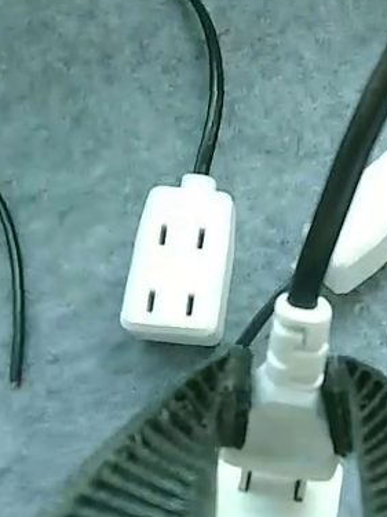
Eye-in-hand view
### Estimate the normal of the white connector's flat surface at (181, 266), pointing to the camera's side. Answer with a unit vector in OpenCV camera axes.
[-0.19, -0.36, -0.92]

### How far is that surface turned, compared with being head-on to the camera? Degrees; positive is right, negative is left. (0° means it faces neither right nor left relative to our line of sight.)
-12

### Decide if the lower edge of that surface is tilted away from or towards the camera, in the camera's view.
towards the camera

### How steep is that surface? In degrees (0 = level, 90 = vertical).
2°

